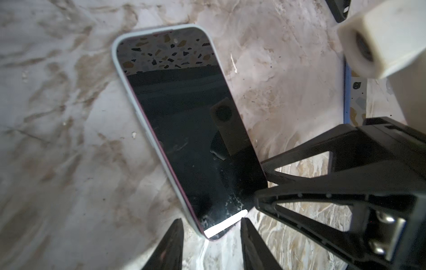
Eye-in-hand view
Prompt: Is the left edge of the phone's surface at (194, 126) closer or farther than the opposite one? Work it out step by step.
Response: Normal (right, down, forward): [0.45, -0.09, -0.89]
Result: closer

